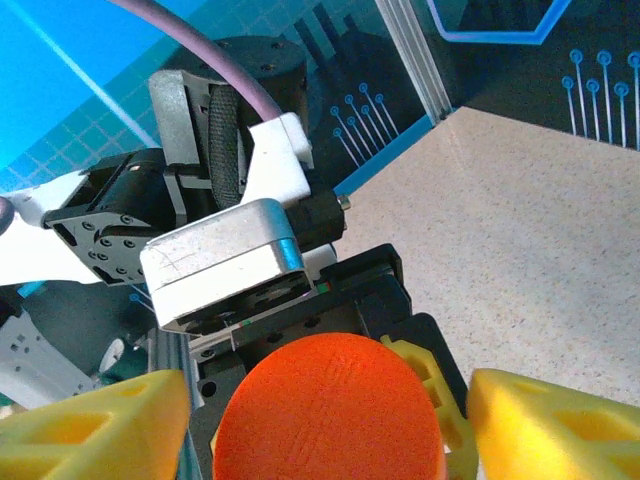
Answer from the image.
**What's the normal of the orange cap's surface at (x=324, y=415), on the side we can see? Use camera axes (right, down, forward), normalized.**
[-0.18, -0.68, -0.71]

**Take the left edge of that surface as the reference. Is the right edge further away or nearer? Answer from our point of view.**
Nearer.

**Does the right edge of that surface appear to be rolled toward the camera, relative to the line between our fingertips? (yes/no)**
Yes.

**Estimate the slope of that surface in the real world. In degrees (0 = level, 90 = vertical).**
22°.

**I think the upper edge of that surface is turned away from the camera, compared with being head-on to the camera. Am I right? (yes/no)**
Yes.

